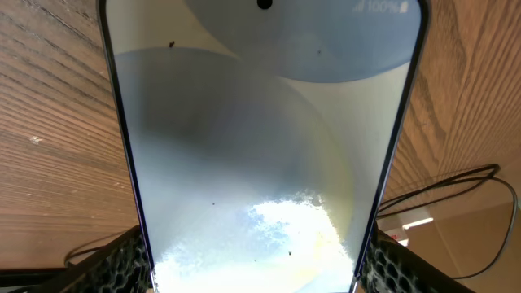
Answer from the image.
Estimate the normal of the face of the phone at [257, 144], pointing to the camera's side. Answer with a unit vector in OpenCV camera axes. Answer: [-0.01, 0.41, -0.91]
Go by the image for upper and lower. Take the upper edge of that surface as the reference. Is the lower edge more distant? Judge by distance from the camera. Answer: Yep
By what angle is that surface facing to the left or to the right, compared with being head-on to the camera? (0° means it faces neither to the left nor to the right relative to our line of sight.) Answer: 1 deg left
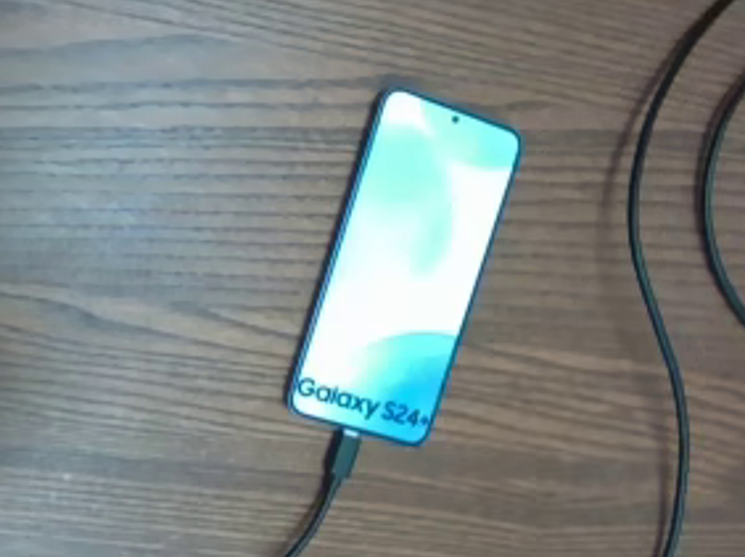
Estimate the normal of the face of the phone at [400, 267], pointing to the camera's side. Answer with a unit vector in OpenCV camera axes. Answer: [0.44, 0.07, -0.90]
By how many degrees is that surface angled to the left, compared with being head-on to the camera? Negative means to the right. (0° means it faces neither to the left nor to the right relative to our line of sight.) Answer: -28
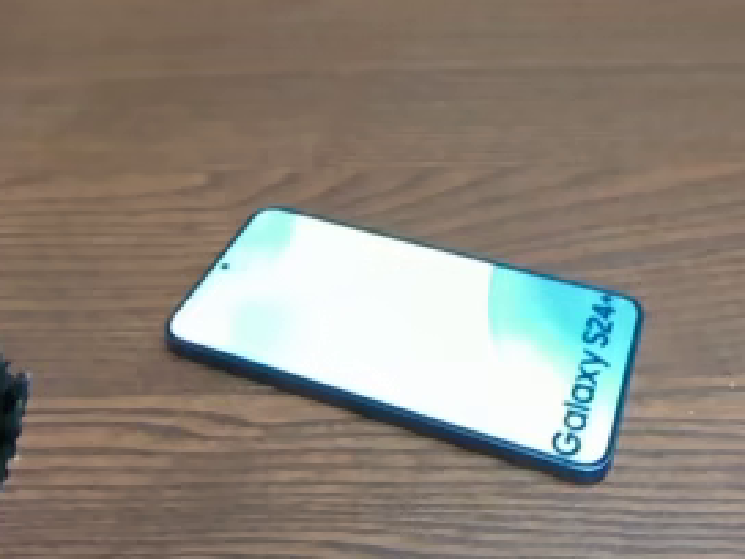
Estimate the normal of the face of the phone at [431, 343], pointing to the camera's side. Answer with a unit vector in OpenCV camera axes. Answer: [-0.05, -0.70, -0.71]
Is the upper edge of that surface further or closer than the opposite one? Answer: Further
